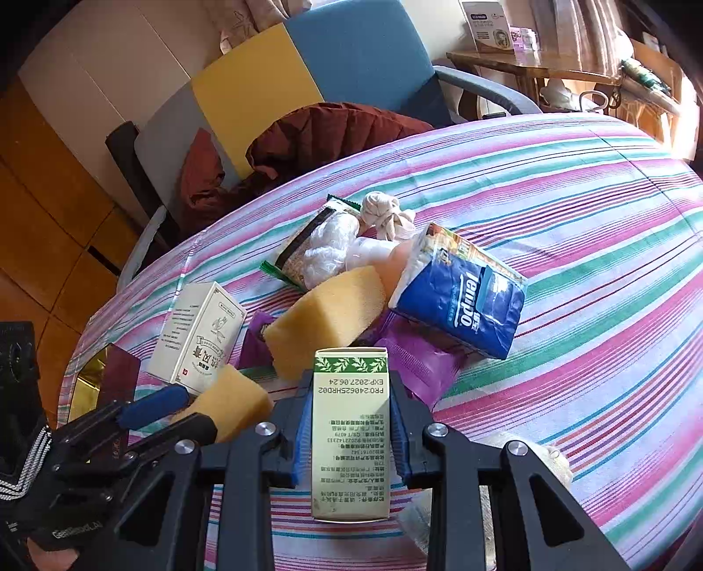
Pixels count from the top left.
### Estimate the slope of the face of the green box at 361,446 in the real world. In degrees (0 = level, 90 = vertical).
18 deg

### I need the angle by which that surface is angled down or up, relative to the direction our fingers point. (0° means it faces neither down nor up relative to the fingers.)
43 deg up

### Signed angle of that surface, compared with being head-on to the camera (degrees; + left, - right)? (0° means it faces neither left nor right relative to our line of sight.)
1

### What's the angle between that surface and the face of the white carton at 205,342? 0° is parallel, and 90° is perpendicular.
71 deg

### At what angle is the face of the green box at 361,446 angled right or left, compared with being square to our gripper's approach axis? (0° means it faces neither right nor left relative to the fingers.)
5 deg left

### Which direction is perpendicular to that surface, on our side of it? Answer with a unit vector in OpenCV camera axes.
(-0.05, -0.54, -0.84)

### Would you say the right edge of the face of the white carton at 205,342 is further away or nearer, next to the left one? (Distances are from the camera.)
Further away

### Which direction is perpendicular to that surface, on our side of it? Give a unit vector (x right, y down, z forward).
(0.91, -0.05, -0.41)

